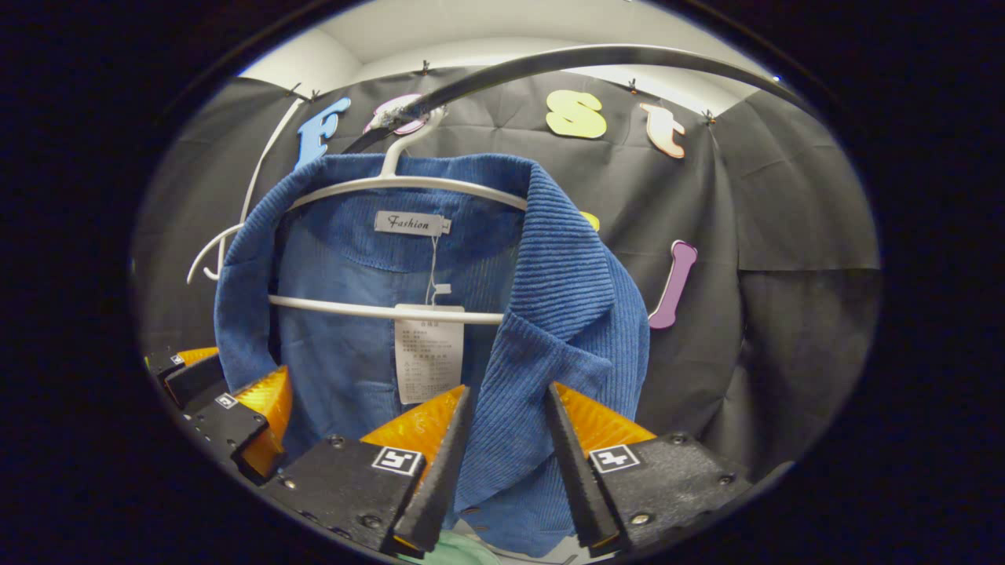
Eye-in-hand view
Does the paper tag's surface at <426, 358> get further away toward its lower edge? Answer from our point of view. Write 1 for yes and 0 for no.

1

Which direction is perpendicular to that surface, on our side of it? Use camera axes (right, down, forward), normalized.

(0.23, 0.12, -0.97)

